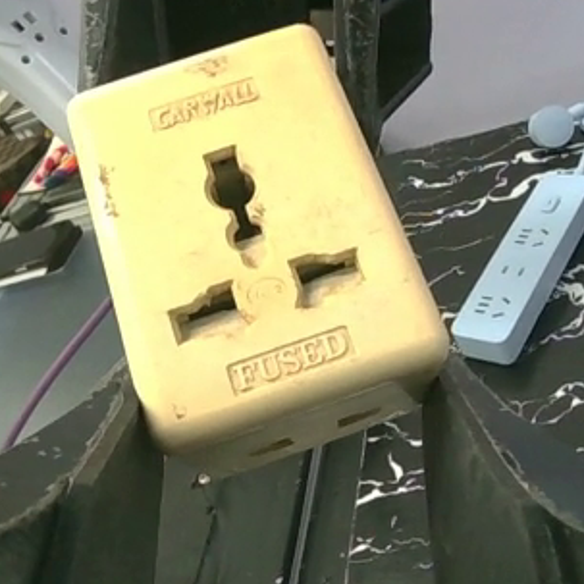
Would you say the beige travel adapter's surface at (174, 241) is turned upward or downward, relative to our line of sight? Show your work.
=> Normal (right, down, forward): [-0.05, -0.25, -0.97]
Result: Up.
